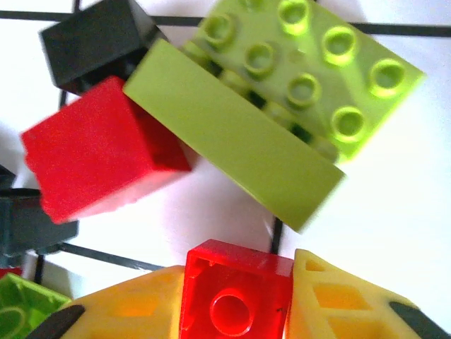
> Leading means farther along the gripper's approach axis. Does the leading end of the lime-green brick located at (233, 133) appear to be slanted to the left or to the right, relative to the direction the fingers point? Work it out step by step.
Ends: left (142, 59); right (320, 204)
Axis, right to left (right, down, forward): [-0.75, -0.64, 0.18]
Fingers: [0.01, -0.44, 0.90]
Result: left
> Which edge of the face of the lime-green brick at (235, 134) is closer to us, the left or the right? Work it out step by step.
Normal (right, down, forward): [-0.21, -0.02, -0.98]
Result: right
